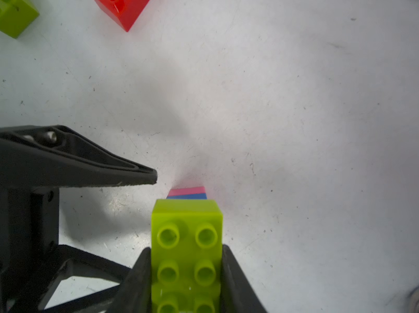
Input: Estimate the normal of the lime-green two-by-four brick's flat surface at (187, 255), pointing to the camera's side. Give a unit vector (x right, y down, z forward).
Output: [0.15, 0.02, -0.99]
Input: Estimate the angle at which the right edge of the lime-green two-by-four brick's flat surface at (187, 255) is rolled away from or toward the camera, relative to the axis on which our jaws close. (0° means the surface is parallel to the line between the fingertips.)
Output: 1 degree away
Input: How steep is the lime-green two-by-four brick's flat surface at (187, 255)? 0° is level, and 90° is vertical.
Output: 5 degrees
